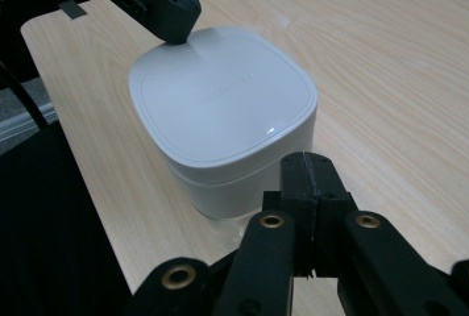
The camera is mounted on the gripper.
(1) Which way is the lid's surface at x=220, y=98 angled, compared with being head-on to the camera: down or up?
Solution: up
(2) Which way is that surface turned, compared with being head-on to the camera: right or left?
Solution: left
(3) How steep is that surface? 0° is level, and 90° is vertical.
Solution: 1 degree
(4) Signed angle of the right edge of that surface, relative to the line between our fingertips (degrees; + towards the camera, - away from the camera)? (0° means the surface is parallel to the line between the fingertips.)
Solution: 2
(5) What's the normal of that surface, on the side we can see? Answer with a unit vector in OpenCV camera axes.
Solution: [-0.15, -0.55, -0.82]
